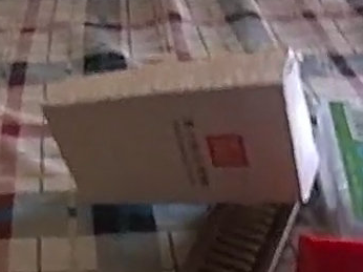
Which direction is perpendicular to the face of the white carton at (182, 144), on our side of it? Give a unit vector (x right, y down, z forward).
(-0.30, 0.48, -0.82)

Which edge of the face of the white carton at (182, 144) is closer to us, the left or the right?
The right edge

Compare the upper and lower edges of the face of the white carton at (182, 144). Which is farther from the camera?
The lower edge

